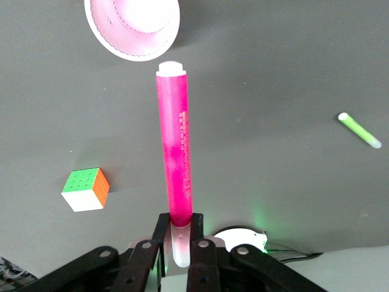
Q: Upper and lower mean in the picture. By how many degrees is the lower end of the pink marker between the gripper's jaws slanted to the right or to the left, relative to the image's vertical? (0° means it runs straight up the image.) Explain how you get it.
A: Ends: lower (182, 226); upper (170, 61)
Result: right by 4 deg
